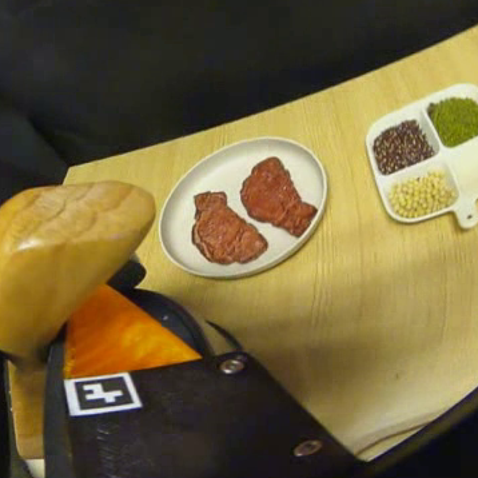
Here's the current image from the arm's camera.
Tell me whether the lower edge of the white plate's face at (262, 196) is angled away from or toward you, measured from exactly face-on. Toward me
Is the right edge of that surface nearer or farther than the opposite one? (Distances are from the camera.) Nearer
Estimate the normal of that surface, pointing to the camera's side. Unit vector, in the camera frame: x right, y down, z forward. (-0.31, -0.46, -0.83)
